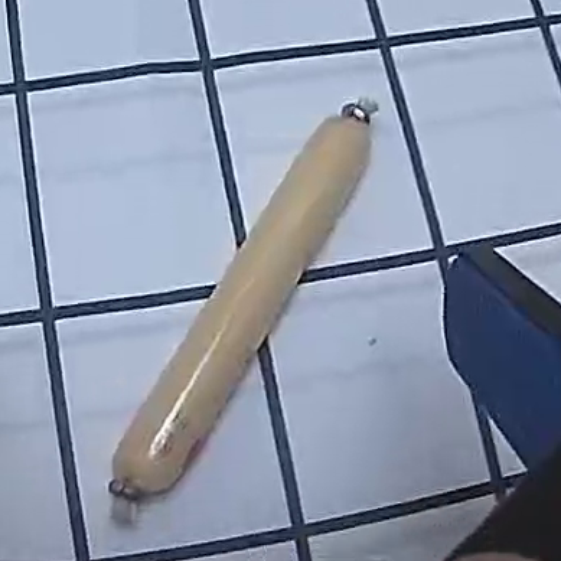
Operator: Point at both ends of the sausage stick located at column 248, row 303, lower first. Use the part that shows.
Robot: column 122, row 501 and column 369, row 99
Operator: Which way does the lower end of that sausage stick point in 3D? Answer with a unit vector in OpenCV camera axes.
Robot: x=-0.47, y=0.81, z=-0.35
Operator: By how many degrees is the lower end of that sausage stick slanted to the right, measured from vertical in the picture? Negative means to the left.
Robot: -32
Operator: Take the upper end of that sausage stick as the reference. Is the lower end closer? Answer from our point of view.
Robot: yes
